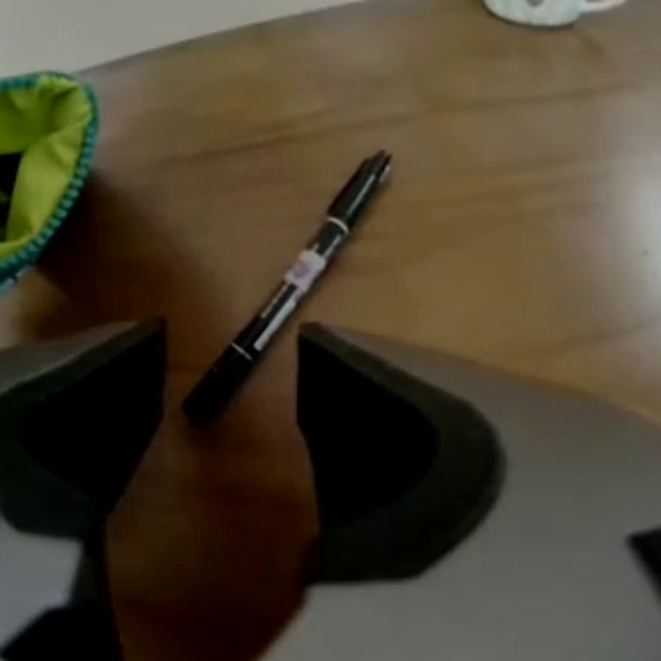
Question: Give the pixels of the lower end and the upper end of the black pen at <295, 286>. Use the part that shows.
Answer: <191, 419> and <383, 152>

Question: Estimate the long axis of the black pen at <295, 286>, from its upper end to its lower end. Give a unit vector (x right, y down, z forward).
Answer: x=-0.52, y=0.81, z=-0.25

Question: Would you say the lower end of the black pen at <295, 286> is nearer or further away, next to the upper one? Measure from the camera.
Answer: nearer

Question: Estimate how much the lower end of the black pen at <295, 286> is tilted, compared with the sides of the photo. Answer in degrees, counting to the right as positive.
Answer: -36

